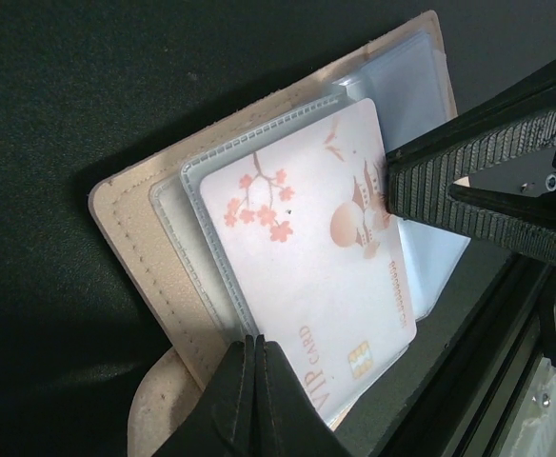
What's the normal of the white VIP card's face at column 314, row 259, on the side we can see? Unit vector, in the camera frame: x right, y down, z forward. x=0.57, y=0.14, z=-0.81
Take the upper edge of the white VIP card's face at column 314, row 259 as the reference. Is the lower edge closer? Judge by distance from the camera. no
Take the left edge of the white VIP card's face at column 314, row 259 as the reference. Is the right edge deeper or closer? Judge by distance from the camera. deeper
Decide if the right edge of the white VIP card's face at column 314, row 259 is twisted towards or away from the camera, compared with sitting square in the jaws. away
